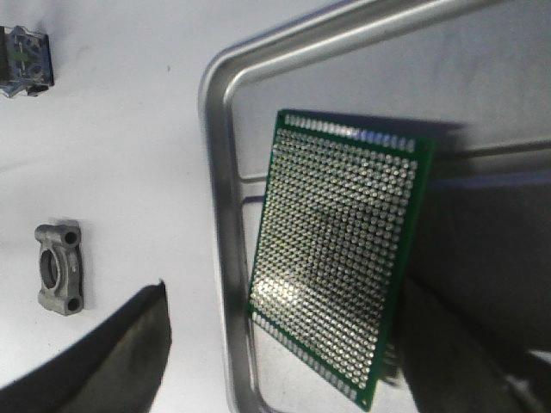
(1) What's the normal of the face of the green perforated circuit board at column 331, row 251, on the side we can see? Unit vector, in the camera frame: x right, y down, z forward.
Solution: (-0.73, 0.03, -0.69)
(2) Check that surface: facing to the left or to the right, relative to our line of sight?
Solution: Left.
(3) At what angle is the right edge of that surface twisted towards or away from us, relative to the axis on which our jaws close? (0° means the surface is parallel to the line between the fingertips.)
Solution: Towards by 46 degrees.
